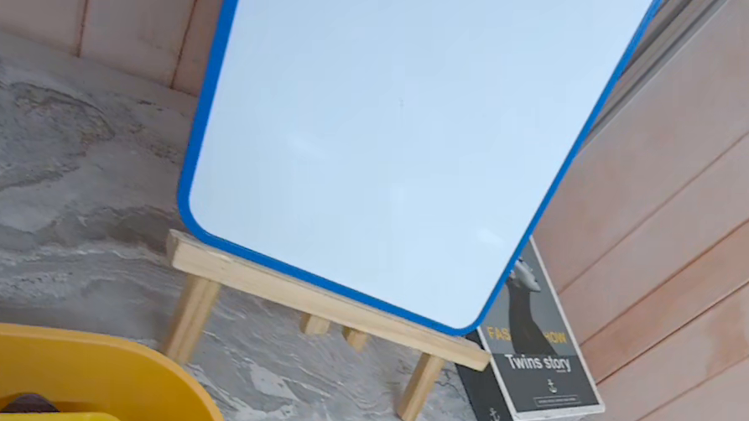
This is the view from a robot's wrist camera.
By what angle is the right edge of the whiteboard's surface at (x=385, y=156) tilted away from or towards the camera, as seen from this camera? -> 20 deg away from the camera
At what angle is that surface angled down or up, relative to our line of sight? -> 21 deg down
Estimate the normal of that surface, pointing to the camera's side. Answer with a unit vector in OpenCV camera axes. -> (0.31, 0.40, -0.86)
